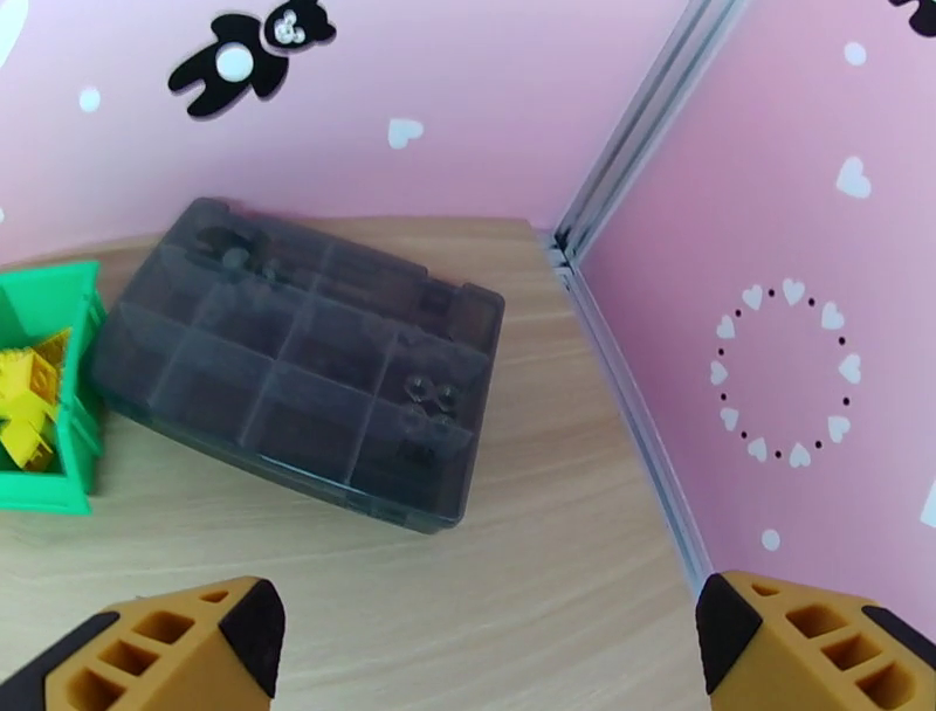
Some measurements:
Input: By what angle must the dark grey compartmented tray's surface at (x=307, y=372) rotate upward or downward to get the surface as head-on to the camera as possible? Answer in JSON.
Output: {"turn": "down", "degrees": 31}
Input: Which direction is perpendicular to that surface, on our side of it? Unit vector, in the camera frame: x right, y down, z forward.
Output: x=0.30, y=-0.54, z=-0.79
